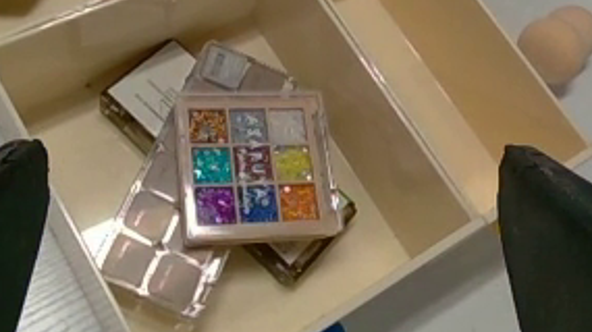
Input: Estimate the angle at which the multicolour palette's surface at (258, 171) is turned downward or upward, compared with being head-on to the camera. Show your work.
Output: Normal (right, down, forward): [0.26, -0.39, -0.88]
Result: 23° up.
